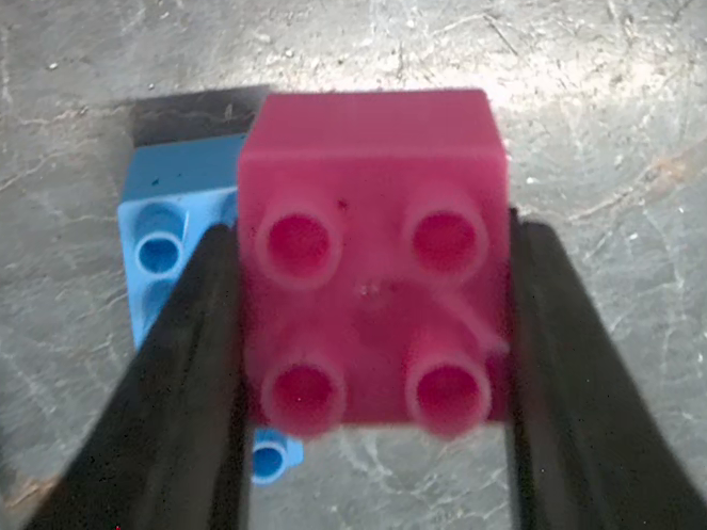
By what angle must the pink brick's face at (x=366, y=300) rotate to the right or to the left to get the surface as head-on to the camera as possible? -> turn it right by 1 deg
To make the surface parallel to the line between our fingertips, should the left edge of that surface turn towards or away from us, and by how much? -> 0 deg
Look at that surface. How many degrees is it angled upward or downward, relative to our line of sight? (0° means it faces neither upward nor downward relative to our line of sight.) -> down by 30 deg
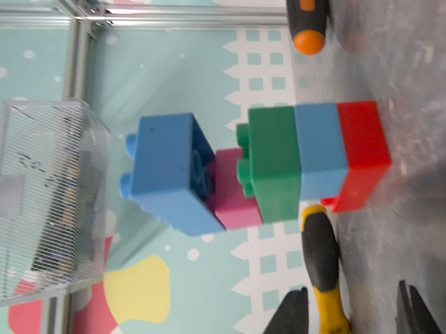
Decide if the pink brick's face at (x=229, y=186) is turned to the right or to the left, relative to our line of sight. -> left
